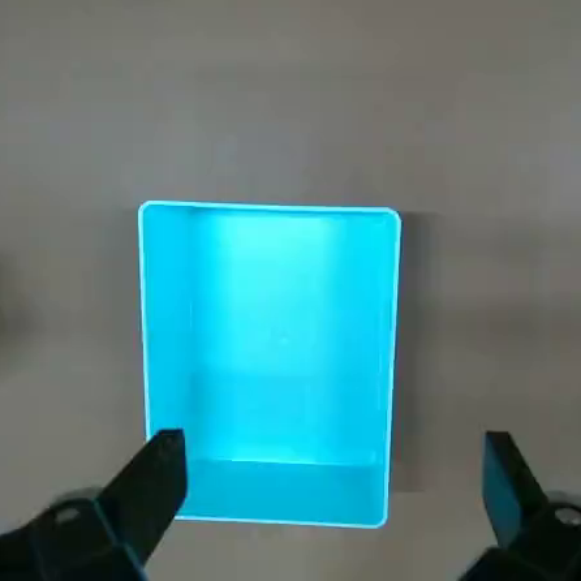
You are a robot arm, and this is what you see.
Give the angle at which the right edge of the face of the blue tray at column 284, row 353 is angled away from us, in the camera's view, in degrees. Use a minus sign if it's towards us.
-10
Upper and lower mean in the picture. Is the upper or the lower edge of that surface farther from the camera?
lower
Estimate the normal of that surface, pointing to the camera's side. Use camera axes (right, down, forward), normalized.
(-0.16, 0.18, -0.97)
